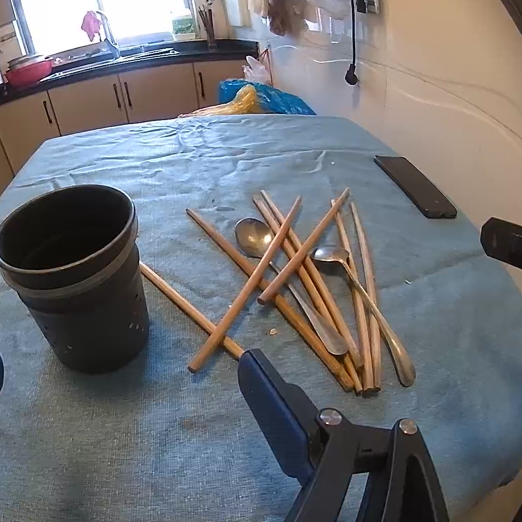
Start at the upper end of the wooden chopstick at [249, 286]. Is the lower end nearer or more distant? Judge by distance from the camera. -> nearer
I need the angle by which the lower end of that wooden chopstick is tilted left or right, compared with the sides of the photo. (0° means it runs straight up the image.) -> left by 32 deg
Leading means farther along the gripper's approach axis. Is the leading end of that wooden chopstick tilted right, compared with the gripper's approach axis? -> yes
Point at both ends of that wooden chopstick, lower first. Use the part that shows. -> [190, 371] and [300, 197]
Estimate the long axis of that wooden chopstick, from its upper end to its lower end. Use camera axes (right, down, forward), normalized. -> (-0.37, 0.58, -0.72)
